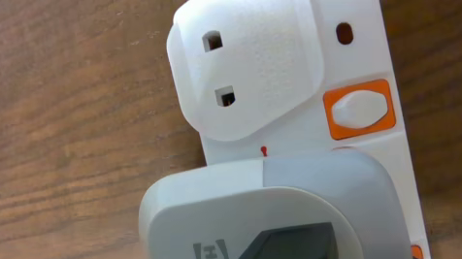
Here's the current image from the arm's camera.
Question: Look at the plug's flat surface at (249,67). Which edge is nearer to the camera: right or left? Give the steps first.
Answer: Normal (right, down, forward): (-0.22, 0.01, -0.98)
Result: Right

